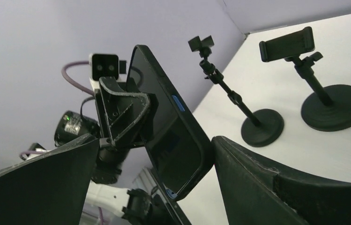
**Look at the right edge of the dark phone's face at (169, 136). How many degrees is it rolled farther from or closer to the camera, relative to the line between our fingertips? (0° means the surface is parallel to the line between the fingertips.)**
60 degrees closer.

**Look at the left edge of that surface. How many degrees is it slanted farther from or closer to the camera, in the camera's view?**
58 degrees farther.

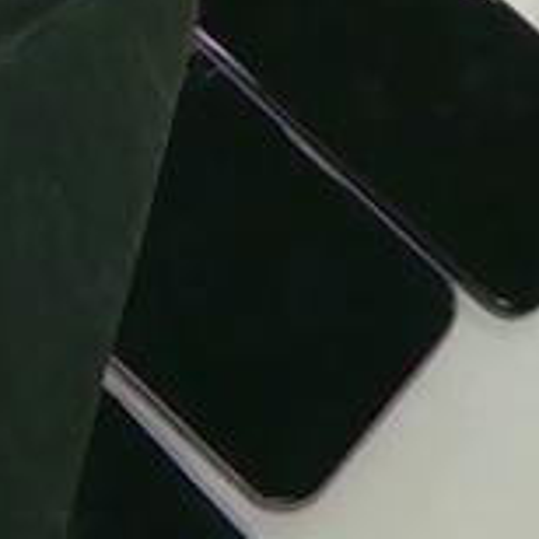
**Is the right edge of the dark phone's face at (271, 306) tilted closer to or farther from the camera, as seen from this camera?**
Farther.

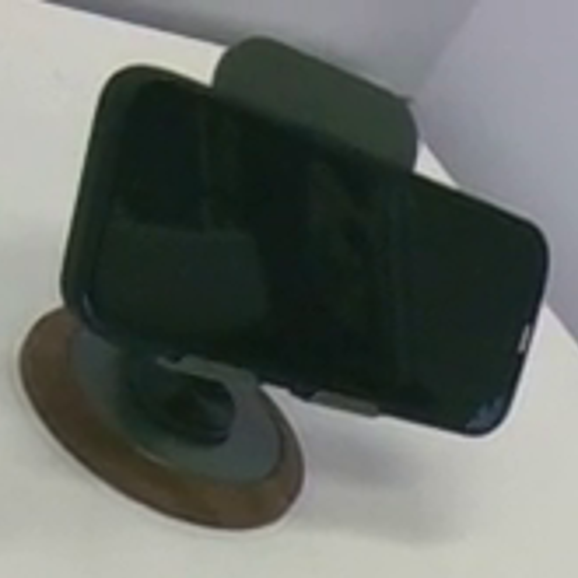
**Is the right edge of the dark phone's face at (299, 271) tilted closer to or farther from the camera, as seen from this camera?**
Farther.

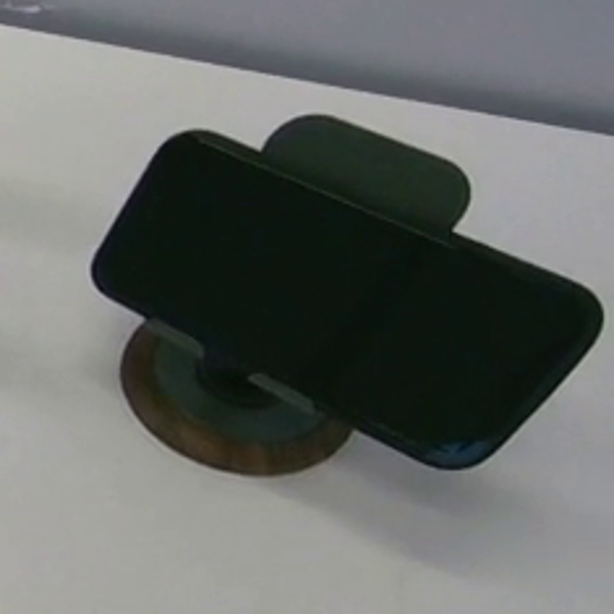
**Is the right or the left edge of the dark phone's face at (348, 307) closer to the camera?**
Right.

